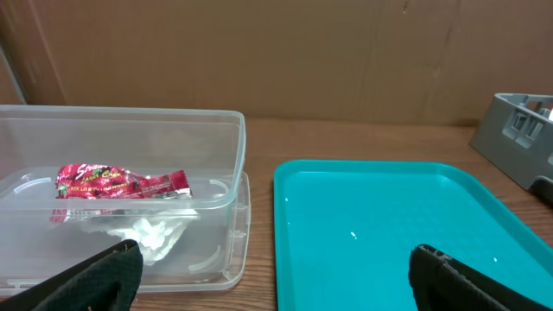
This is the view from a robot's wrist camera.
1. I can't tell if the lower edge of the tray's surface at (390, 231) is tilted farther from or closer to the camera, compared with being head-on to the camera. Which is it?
closer
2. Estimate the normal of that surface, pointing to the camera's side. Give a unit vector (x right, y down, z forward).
[0.04, -0.86, -0.50]
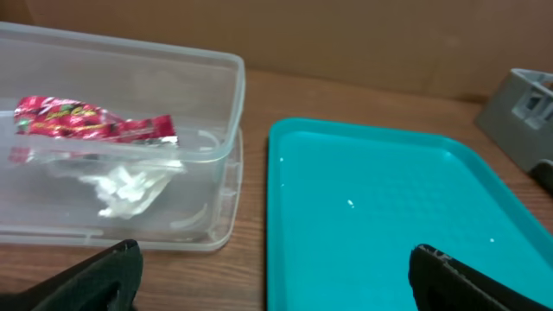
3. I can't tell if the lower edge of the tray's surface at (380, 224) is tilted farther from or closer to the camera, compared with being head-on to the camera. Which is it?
closer
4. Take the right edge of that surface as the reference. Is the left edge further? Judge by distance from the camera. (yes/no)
no
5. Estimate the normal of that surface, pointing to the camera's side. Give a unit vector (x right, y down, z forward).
[0.14, -0.78, -0.61]
